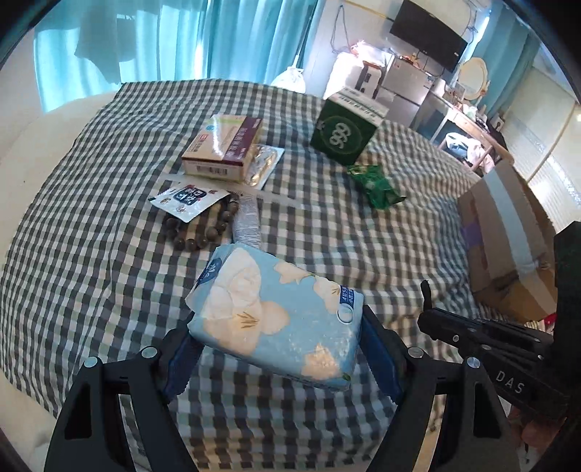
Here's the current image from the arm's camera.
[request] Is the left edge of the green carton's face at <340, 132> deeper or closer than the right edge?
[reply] Deeper
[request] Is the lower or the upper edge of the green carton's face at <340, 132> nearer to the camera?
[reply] Upper
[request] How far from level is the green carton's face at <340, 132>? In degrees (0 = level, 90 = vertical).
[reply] 85 deg
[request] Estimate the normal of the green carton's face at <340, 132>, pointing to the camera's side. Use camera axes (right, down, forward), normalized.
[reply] [-0.52, 0.72, -0.46]
